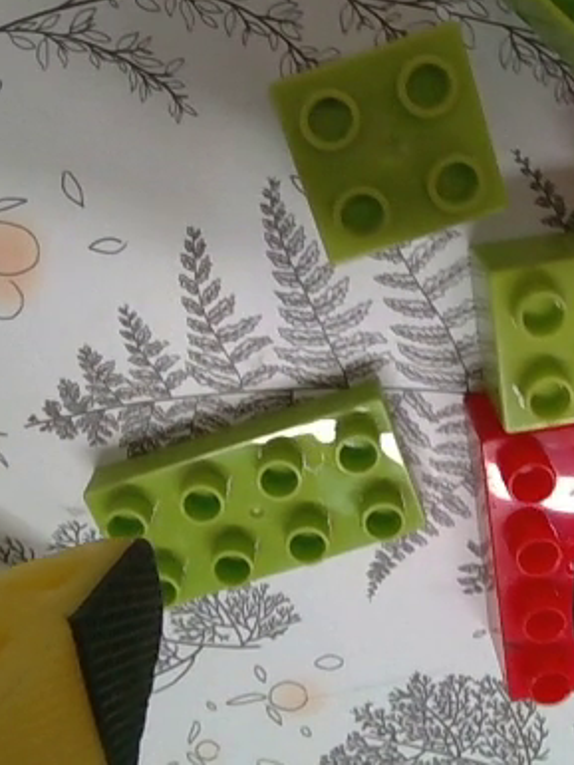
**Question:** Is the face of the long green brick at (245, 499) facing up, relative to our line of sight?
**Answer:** no

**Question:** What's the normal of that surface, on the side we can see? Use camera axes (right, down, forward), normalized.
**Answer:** [-0.03, 0.39, -0.92]

